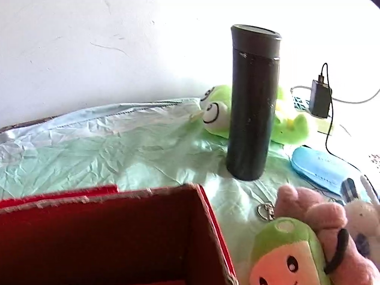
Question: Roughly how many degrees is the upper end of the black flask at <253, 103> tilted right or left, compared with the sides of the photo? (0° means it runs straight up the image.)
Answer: right by 5°

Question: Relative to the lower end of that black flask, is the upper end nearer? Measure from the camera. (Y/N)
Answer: Y

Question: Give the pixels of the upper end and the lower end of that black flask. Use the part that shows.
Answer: <255, 26> and <242, 180>

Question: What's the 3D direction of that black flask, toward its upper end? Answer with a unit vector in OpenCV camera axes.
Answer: [0.03, -0.85, -0.53]

